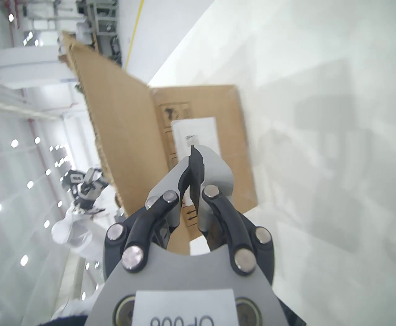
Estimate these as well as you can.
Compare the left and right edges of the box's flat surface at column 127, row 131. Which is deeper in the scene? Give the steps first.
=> Normal (right, down, forward): x=0.95, y=-0.11, z=-0.29
Result: the right edge
